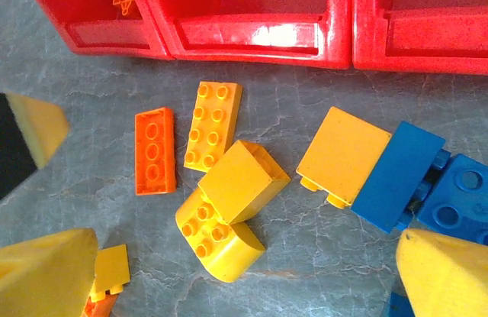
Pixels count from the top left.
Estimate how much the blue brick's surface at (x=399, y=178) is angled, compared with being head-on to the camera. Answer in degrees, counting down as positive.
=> 0
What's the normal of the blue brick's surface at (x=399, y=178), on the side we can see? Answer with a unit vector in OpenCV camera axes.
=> [-0.47, -0.06, -0.88]
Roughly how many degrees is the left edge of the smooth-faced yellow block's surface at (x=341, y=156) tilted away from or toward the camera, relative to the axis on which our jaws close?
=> 27° away
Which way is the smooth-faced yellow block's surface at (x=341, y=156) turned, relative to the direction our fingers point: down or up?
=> up
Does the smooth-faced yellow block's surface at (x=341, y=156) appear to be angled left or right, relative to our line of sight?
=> left
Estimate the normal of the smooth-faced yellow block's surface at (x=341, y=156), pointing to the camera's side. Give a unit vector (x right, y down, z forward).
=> [-0.46, -0.06, -0.89]
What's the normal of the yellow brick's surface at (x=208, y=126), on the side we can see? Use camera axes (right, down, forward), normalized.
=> [-0.43, -0.06, -0.90]
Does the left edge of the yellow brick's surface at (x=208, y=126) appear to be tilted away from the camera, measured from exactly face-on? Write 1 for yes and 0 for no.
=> 1
